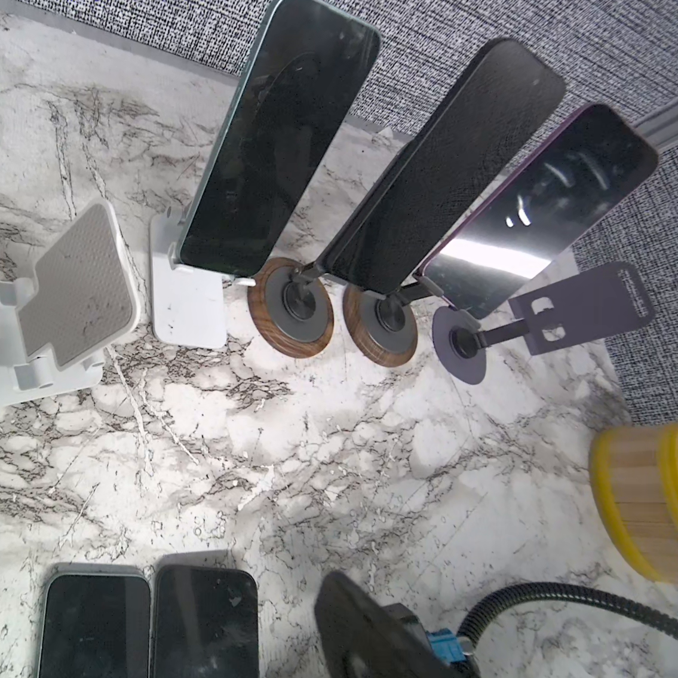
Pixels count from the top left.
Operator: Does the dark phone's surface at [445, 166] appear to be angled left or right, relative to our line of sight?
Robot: right
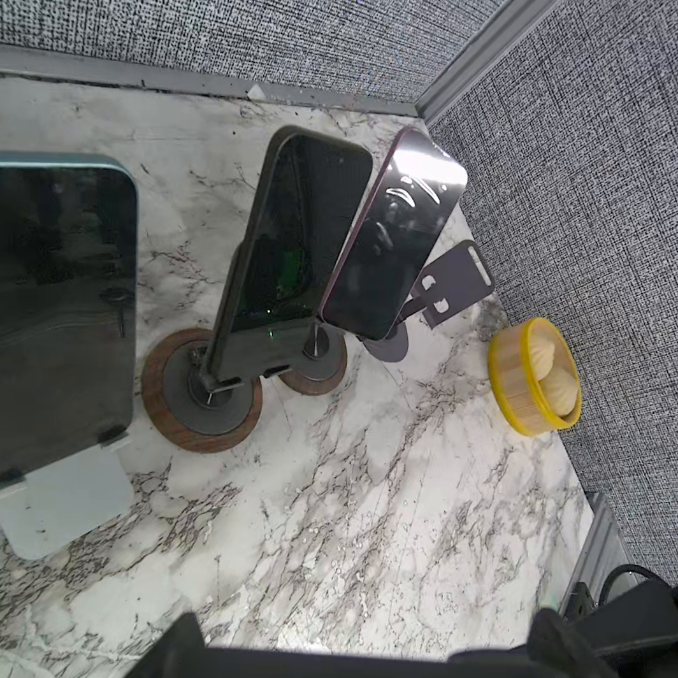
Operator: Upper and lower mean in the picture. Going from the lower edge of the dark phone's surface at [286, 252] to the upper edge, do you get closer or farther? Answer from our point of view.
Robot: closer
